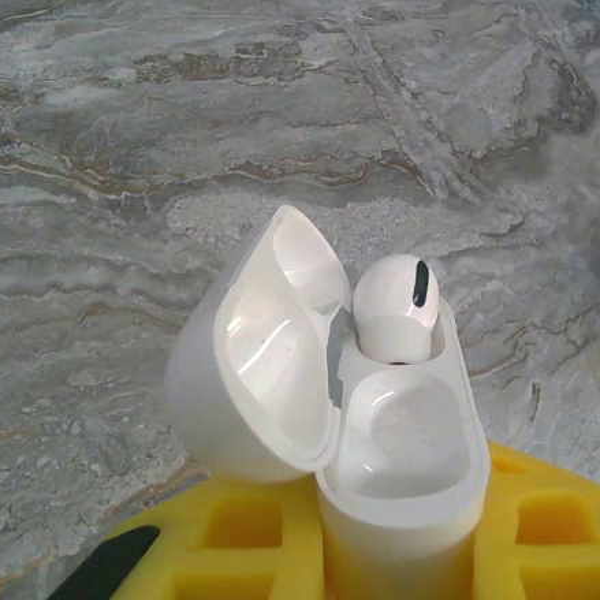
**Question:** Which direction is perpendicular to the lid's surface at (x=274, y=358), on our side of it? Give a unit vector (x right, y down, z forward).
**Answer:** (0.68, -0.44, -0.59)

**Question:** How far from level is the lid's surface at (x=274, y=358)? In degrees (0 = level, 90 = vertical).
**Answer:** 33°

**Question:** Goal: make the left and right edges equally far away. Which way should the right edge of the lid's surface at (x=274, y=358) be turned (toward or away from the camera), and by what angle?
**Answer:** Turn it toward the camera by 45°

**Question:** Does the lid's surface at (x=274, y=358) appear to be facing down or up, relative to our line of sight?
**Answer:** Up

